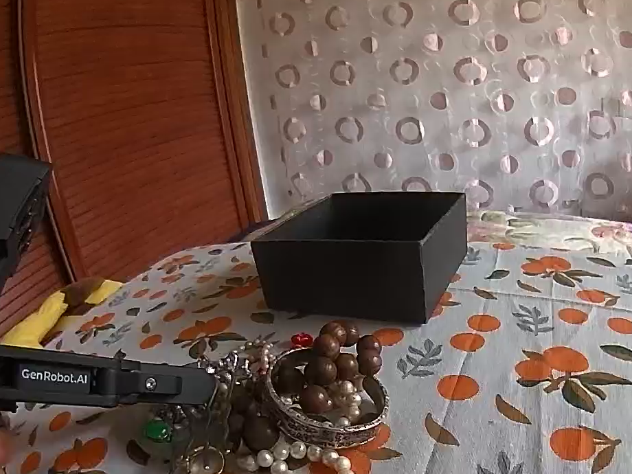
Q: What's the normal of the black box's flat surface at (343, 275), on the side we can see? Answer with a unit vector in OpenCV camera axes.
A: [-0.49, 0.37, -0.79]
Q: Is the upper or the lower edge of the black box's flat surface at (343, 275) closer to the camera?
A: Upper
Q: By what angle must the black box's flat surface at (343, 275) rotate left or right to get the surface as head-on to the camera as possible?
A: Turn it right by 29°
